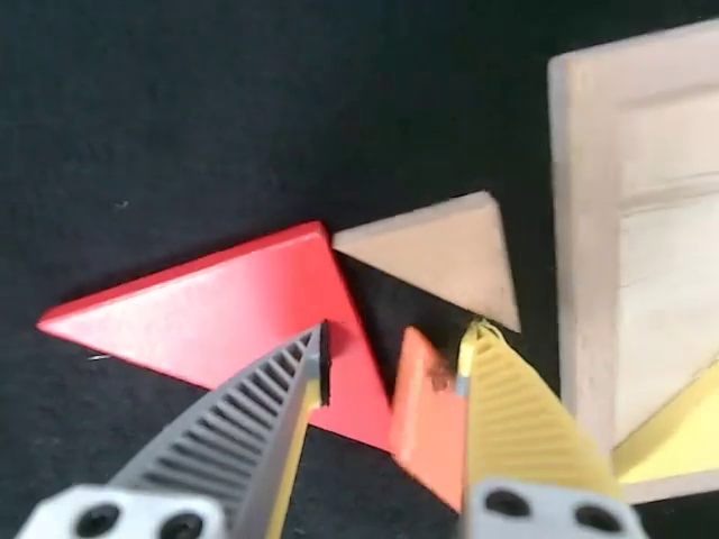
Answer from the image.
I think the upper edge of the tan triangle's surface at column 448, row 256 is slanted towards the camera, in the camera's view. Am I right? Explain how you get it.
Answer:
Normal (right, down, forward): [0.05, 0.53, -0.85]
Result: yes
